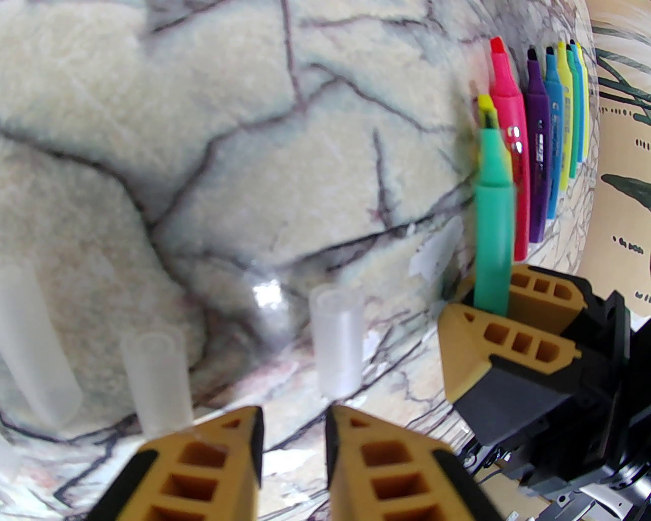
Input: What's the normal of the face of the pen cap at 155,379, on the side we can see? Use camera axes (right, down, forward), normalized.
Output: (0.58, 0.34, -0.74)
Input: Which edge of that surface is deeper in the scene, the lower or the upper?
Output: lower
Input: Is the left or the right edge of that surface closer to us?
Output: left
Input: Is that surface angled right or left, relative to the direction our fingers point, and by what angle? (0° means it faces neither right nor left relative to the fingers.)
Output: 28° right
